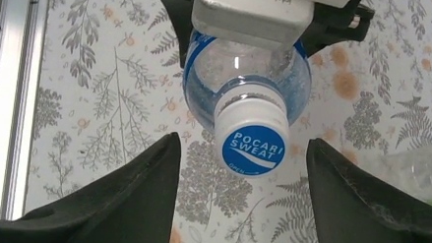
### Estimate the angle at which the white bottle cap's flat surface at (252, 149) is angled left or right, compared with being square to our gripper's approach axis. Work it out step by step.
Normal (right, down, forward): [-0.02, 0.53, -0.85]
Fingers: [0.06, -0.80, 0.59]
Result: right by 3 degrees

